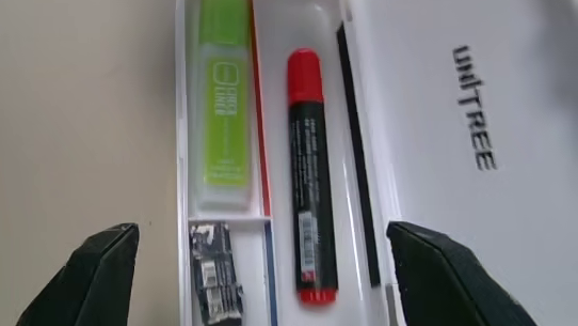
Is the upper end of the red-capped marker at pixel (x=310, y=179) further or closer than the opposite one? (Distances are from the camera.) Further
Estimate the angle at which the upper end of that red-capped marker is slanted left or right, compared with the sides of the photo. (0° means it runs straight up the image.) 3 deg left
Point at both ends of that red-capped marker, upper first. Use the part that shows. (x=303, y=49) and (x=316, y=305)
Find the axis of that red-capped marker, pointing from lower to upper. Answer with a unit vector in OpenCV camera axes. (-0.04, -0.93, 0.37)
